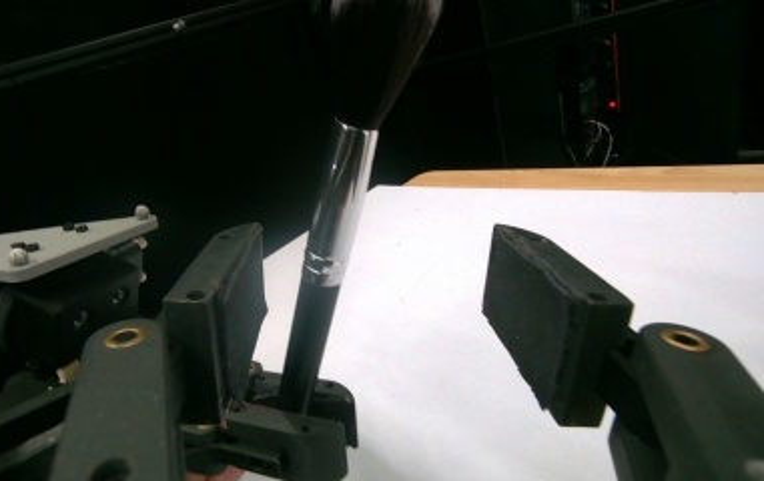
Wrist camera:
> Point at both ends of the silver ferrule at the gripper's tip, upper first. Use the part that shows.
(359, 126) and (320, 285)
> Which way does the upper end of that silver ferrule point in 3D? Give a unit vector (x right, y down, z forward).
[0.26, -0.91, -0.33]
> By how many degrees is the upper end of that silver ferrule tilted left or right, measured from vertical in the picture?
Right by 14°.
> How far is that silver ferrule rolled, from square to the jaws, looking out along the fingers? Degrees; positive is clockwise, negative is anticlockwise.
13
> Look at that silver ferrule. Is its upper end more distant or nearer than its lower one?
Nearer.
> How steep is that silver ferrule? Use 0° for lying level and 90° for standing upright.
57°.
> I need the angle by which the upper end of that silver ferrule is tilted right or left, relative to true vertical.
Right by 33°.
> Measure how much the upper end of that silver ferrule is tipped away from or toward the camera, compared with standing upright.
Toward the camera by 1°.
